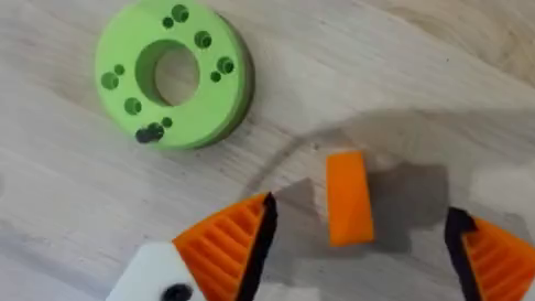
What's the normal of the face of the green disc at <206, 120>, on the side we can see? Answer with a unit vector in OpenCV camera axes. x=-0.22, y=0.01, z=-0.97
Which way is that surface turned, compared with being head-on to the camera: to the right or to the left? left
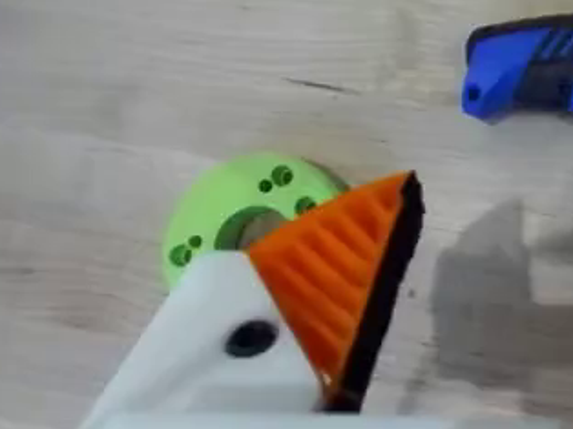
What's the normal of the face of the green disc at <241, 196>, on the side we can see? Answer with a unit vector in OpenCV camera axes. x=-0.42, y=-0.13, z=-0.90
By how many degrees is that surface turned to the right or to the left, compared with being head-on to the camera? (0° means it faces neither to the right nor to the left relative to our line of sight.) left by 28°
